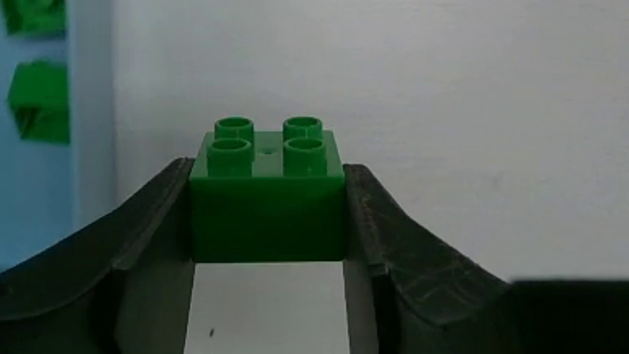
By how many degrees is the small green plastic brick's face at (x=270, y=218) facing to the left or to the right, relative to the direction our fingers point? to the right by 1°
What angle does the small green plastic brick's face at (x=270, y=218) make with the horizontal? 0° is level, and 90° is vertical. 5°
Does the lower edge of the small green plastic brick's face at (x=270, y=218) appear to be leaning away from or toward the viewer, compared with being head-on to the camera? away from the viewer
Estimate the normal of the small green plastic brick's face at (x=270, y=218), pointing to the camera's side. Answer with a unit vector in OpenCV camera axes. (0.03, 0.35, -0.94)
